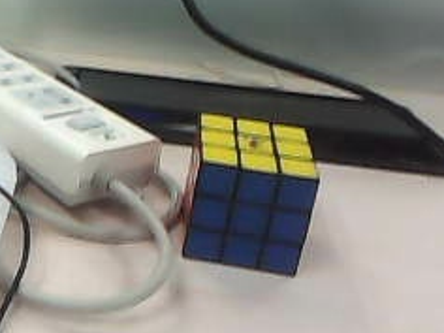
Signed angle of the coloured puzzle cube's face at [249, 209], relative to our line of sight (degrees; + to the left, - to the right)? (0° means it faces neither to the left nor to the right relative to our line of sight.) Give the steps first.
Normal (right, down, forward): [0.05, 0.47, -0.88]
Result: -5
